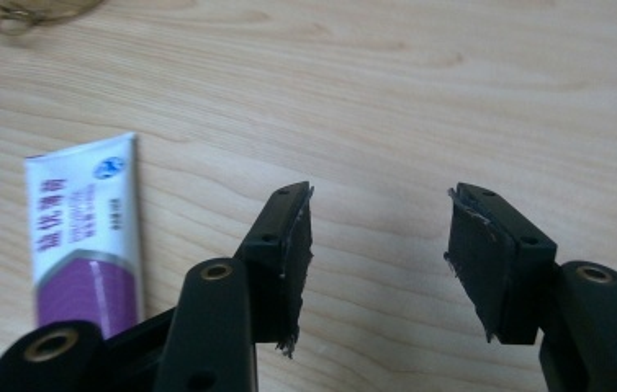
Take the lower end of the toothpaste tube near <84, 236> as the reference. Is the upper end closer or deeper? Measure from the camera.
Deeper
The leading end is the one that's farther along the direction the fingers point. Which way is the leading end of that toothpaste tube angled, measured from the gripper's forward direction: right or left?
Left
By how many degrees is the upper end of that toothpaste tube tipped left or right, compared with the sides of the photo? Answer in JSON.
{"direction": "left", "degrees": 7}
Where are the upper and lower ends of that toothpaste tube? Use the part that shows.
<73, 133> and <97, 340>
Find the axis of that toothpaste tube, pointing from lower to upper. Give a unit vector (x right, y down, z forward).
[-0.41, -0.73, 0.55]
